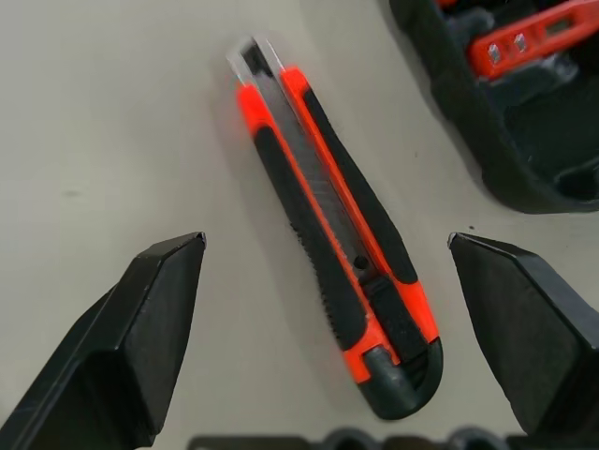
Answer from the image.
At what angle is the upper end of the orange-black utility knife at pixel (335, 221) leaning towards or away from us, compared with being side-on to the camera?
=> 6° away
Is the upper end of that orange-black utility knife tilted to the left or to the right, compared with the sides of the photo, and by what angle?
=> 26° left
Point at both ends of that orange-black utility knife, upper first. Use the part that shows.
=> (247, 39) and (424, 408)
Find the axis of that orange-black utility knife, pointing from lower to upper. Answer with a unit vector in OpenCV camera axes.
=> (-0.42, -0.90, 0.11)
